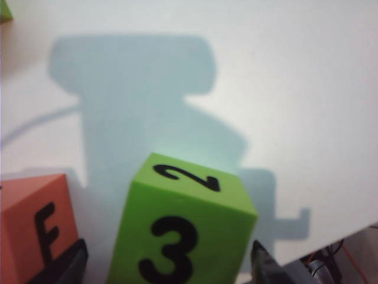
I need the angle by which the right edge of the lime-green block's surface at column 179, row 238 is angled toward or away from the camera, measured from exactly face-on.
3° toward.
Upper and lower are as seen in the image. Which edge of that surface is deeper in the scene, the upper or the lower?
Lower.
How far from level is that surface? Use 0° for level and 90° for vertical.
1°.
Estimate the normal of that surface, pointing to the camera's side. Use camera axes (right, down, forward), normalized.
x=-0.01, y=0.16, z=-0.99
